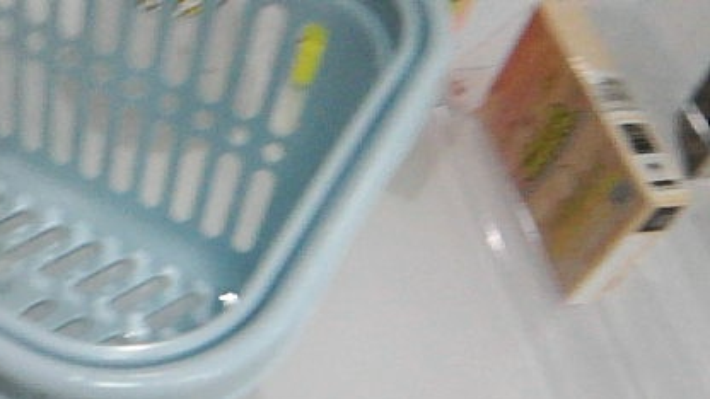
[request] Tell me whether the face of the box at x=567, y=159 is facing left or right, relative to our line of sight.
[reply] left
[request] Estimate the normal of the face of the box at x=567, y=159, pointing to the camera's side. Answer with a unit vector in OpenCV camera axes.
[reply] (-0.92, 0.01, -0.40)
